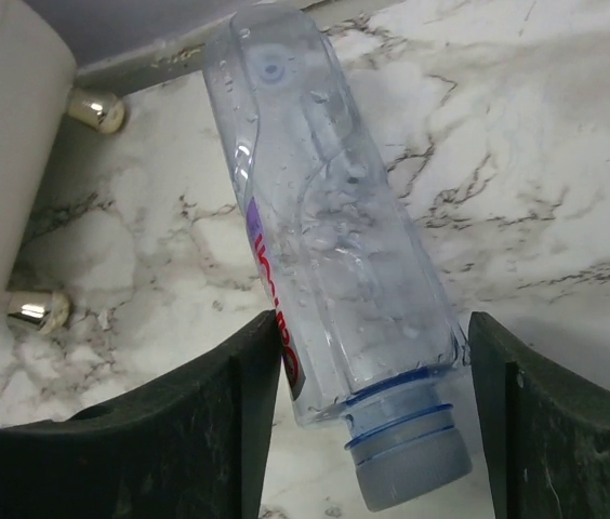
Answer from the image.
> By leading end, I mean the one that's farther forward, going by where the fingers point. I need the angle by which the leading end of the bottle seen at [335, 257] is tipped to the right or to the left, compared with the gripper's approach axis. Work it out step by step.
Ends: upper [246, 6]; lower [420, 494]
Axis, lower to upper (right, down, forward): (-0.28, -0.87, 0.41)
Fingers: (0.11, -0.76, 0.64)
Result: 21 degrees to the left
